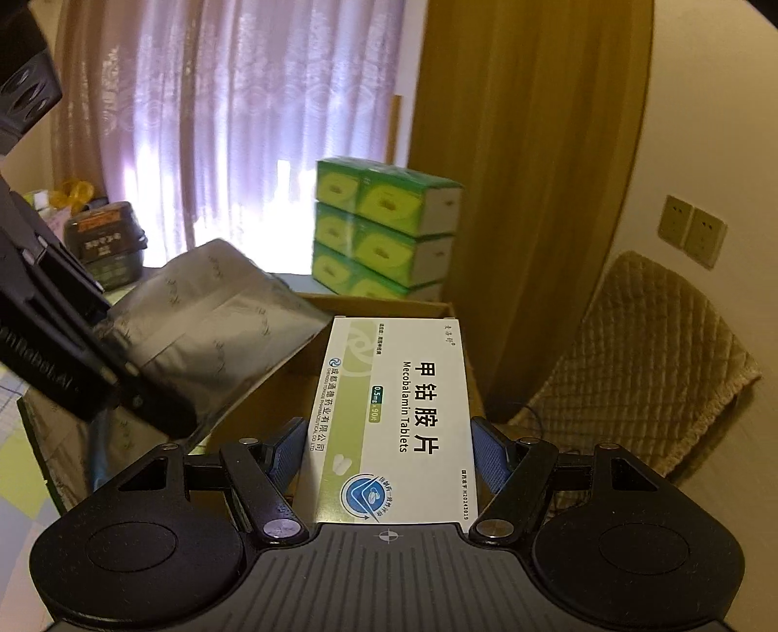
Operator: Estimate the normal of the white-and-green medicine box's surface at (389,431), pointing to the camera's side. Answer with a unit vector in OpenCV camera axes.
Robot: [0.00, -0.78, -0.62]
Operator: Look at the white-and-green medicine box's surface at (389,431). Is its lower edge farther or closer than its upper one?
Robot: closer
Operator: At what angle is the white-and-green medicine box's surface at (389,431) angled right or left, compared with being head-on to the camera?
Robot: 0 degrees
